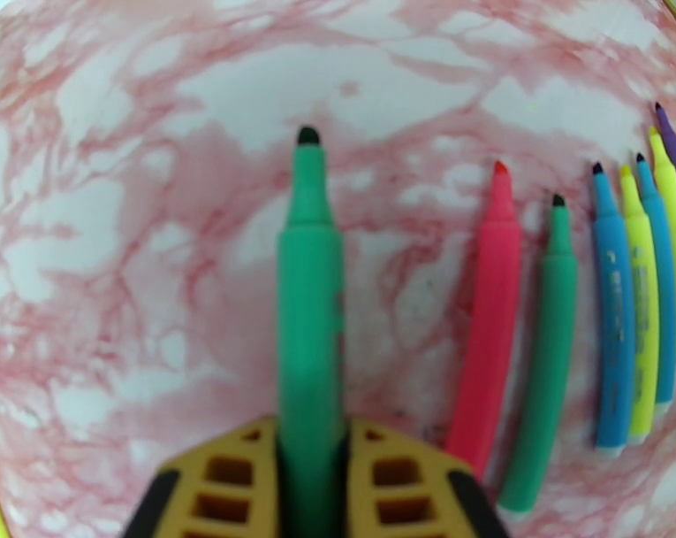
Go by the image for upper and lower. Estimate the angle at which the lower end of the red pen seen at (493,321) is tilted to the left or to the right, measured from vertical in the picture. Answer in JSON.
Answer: {"direction": "left", "degrees": 7}
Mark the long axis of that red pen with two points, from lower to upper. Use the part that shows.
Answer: (460,476) and (501,161)
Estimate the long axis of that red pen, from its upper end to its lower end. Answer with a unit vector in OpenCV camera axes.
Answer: [-0.16, 0.98, -0.15]
